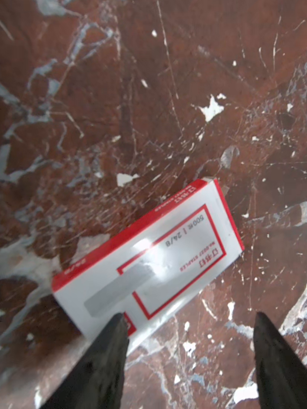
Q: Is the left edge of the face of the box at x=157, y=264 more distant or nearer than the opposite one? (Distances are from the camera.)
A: Nearer.
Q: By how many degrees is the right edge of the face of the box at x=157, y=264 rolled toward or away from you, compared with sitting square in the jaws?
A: 27 degrees away.
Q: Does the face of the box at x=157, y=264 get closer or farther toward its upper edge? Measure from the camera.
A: Closer.
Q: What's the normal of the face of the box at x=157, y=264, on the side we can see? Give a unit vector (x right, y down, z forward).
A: x=0.34, y=0.23, z=-0.91
